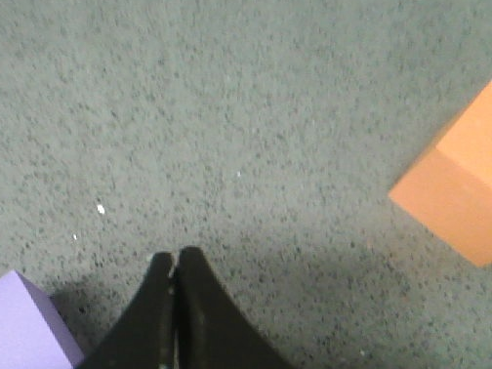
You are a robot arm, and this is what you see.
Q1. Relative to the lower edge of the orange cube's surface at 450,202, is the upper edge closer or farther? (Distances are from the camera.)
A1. Closer.

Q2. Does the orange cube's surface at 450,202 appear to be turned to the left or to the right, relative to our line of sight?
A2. Left.

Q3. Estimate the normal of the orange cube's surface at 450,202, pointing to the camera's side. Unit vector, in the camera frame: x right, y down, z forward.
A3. x=-0.67, y=0.65, z=-0.36

